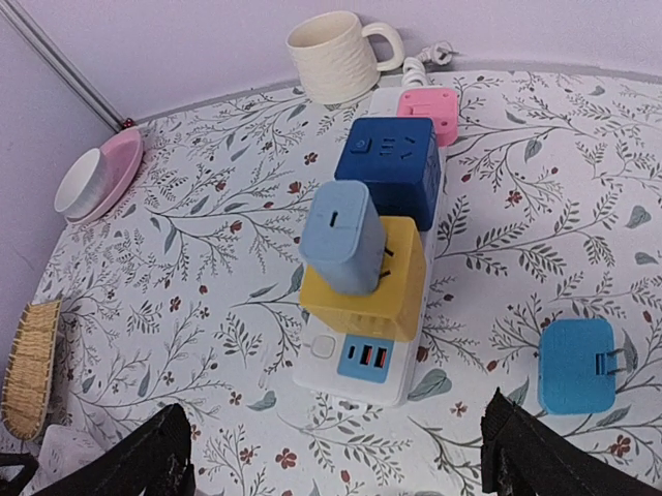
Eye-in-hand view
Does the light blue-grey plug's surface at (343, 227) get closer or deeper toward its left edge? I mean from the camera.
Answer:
deeper
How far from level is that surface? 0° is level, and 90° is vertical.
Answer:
2 deg
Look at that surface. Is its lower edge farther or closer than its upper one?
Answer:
closer
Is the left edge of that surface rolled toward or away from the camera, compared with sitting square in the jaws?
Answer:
away from the camera
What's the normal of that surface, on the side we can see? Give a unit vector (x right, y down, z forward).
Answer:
(-0.35, -0.43, -0.83)
